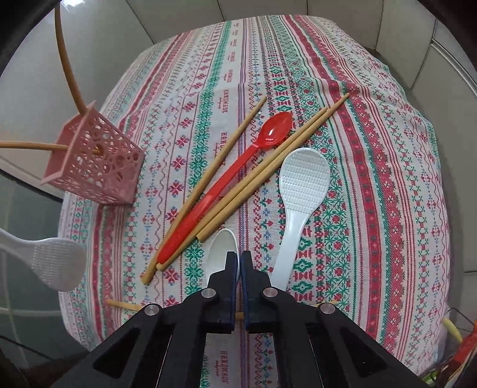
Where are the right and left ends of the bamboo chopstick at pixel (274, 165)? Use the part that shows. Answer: (349, 93) and (199, 239)
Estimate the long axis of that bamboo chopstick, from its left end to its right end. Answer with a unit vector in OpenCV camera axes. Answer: (0.71, -0.70, 0.10)
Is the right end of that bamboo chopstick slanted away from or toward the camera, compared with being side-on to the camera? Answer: away
